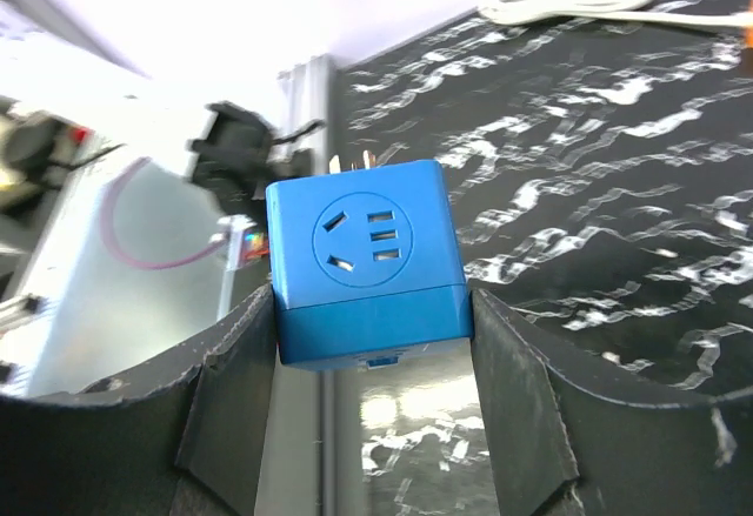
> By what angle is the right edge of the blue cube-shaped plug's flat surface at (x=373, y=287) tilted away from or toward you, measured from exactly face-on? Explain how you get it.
Normal (right, down, forward): [-0.03, -0.27, -0.96]
Result: Toward me by 2 degrees.
